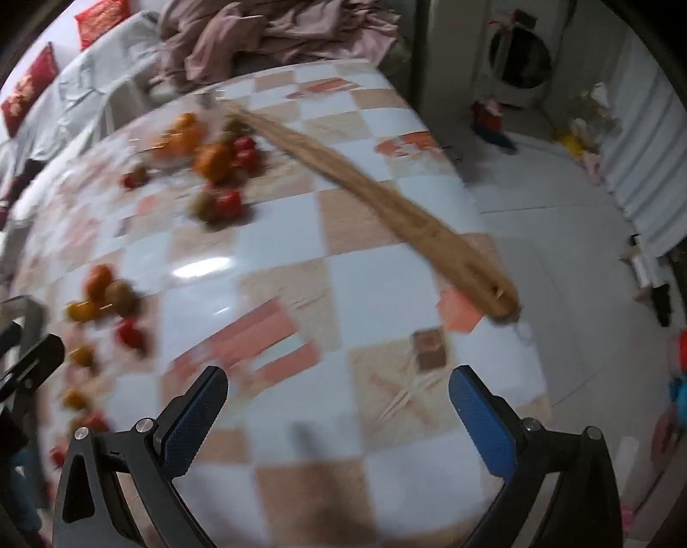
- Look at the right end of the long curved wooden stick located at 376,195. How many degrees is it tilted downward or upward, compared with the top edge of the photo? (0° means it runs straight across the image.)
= Downward by 36°
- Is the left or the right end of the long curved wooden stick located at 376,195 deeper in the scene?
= The left end
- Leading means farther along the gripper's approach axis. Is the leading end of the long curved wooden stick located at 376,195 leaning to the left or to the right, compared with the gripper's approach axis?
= To the left
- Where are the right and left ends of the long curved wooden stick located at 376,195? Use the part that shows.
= 512,315 and 220,103
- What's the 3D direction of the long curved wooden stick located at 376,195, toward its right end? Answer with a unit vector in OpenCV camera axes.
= x=0.66, y=0.65, z=-0.37
